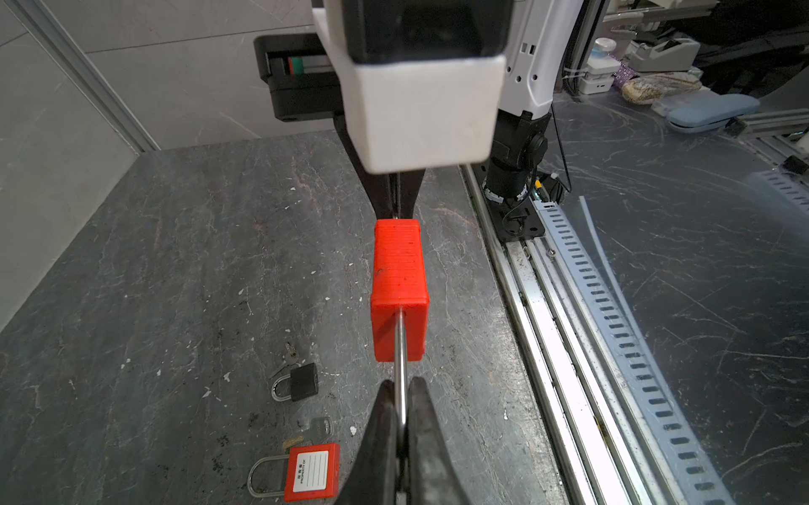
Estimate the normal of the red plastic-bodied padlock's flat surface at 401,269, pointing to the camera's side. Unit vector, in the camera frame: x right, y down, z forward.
[-0.02, -0.77, -0.64]

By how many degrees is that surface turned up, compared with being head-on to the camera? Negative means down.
47

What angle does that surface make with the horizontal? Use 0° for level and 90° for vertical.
14°

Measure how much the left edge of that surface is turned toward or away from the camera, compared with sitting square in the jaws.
1° away

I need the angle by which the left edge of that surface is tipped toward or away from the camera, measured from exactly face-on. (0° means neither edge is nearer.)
2° away

